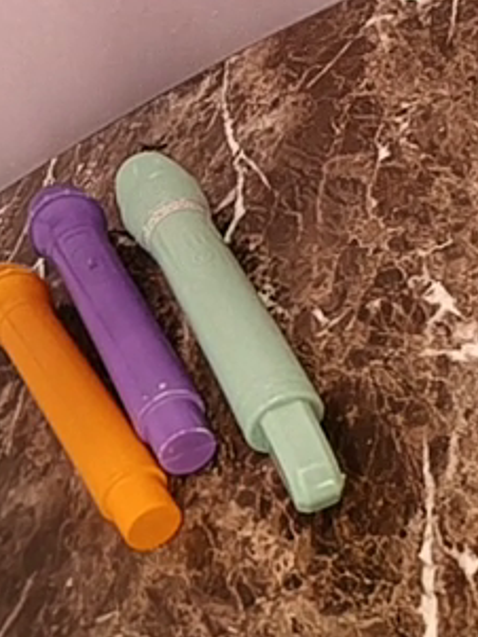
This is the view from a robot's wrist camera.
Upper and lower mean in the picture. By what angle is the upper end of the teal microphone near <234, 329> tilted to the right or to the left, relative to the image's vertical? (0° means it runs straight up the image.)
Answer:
To the left by 30°
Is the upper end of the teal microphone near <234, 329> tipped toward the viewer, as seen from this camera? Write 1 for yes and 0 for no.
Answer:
0
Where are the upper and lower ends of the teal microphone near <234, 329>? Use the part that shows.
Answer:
<128, 159> and <328, 507>
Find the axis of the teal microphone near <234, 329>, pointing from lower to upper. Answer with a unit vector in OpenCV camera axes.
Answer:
[-0.36, -0.61, 0.70]
